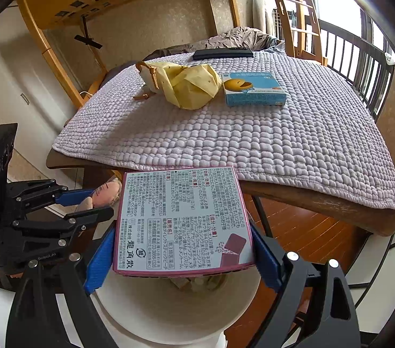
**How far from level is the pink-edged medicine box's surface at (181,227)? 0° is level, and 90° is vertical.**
12°

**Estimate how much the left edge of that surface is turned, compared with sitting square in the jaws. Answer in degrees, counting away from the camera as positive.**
2

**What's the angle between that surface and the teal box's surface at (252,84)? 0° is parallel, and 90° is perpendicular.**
12°

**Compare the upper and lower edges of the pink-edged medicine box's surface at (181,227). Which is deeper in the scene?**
upper

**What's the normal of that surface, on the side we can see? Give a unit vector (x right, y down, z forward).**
(0.03, -0.59, -0.80)

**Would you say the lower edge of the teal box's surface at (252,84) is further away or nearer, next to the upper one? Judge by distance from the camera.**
nearer

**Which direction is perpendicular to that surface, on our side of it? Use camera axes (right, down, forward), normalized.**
(-0.17, -0.53, -0.83)

